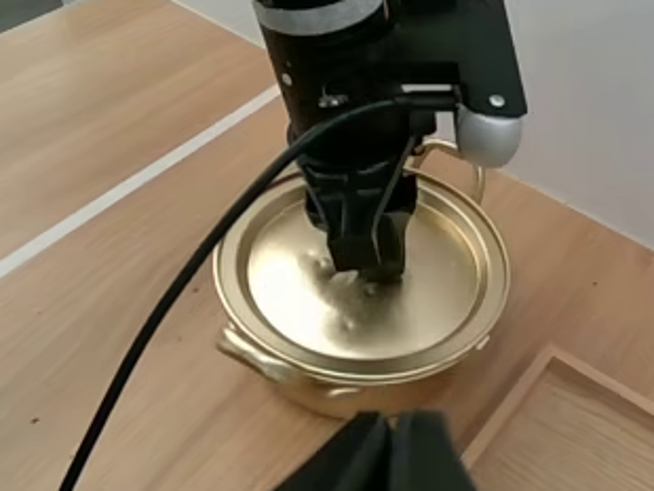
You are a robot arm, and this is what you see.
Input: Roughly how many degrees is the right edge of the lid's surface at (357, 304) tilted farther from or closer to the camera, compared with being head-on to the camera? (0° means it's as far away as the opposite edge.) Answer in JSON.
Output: {"direction": "farther", "degrees": 4}
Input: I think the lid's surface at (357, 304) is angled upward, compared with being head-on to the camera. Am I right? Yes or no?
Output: yes
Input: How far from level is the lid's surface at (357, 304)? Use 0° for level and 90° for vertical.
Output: 2°
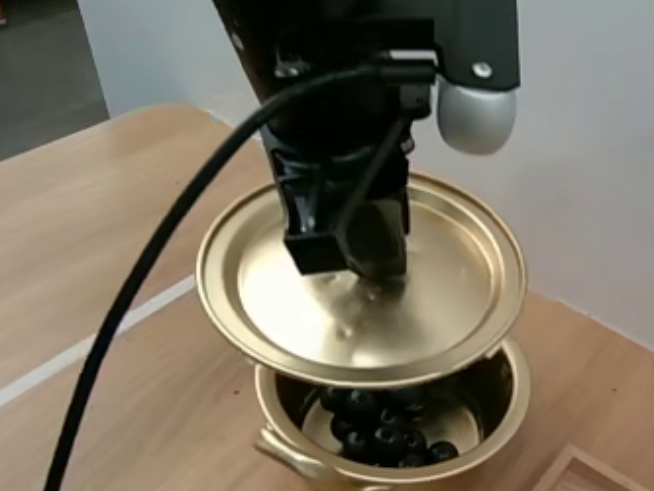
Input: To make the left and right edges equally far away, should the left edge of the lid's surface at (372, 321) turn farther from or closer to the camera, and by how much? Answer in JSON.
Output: {"turn": "farther", "degrees": 4}
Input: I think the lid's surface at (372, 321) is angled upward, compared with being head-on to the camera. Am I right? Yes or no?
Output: yes
